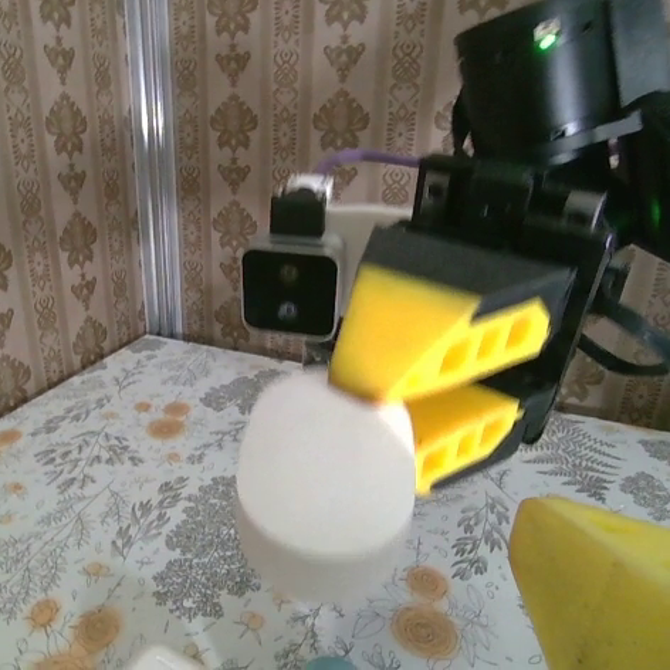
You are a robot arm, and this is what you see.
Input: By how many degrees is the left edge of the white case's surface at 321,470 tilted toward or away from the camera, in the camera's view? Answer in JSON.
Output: {"direction": "toward", "degrees": 7}
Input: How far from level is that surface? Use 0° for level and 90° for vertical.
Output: 19 degrees
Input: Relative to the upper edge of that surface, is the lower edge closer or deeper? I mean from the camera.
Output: closer
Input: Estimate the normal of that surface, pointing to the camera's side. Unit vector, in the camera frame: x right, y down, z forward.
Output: [0.10, -0.76, -0.64]
